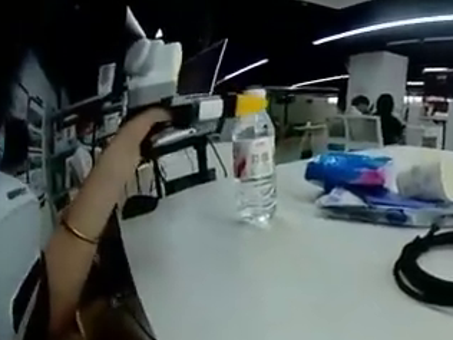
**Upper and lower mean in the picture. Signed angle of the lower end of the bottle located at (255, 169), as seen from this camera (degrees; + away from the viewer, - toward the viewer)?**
6

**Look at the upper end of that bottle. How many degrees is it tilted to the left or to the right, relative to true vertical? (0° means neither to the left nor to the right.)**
0°.

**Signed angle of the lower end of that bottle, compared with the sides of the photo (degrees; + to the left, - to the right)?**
-4

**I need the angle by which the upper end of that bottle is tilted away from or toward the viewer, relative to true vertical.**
Away by 3°.

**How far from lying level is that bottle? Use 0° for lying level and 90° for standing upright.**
87°.

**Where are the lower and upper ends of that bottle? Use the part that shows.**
(260, 225) and (253, 112)

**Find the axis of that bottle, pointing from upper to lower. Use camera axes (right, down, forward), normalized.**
x=0.13, y=0.99, z=0.08

